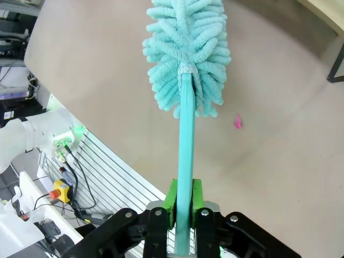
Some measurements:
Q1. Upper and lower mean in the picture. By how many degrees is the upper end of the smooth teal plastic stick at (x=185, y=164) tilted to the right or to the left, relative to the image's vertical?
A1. Right by 2°

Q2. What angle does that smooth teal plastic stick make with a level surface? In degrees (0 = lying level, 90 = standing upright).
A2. 21°

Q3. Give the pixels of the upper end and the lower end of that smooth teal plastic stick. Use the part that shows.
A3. (x=187, y=73) and (x=181, y=255)

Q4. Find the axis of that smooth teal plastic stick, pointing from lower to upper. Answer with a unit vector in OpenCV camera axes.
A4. (0.04, -0.98, 0.17)

